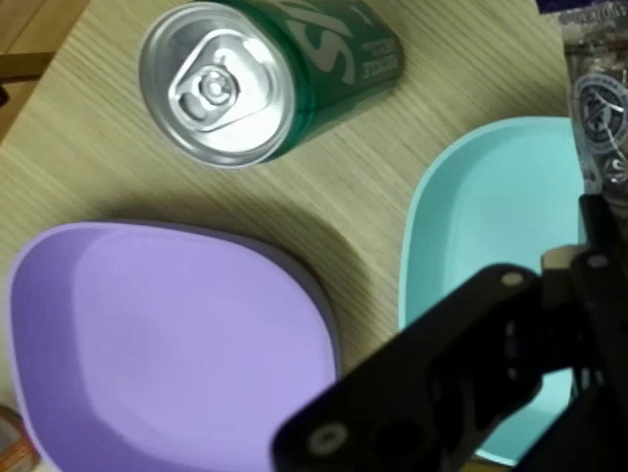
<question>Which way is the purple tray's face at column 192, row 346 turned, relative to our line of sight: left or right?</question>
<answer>Left.</answer>
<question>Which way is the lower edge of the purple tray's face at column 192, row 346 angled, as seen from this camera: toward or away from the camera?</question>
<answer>Away from the camera.</answer>
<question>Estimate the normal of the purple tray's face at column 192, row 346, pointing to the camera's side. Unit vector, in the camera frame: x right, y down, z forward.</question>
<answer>[-0.42, 0.36, -0.83]</answer>
